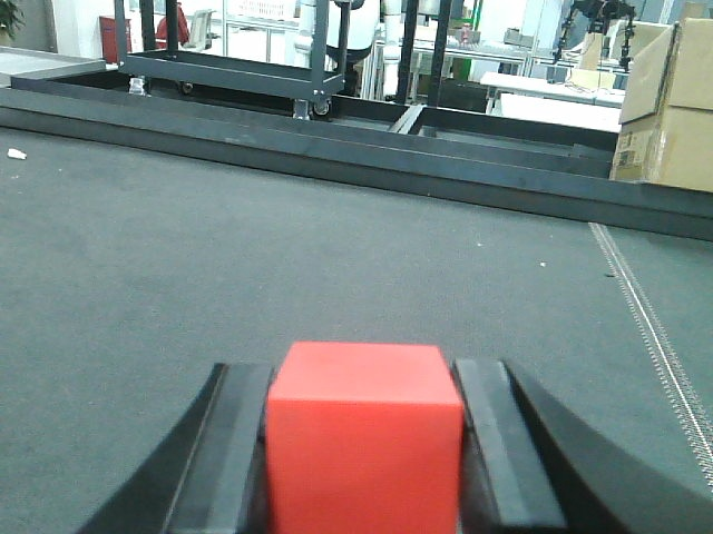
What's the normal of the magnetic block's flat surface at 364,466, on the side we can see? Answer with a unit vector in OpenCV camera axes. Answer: (0.00, 0.23, -0.97)
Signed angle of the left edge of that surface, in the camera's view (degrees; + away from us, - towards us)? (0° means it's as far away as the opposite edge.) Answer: -1
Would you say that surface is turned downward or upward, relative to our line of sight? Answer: Down.
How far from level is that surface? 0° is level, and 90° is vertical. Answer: 76°.
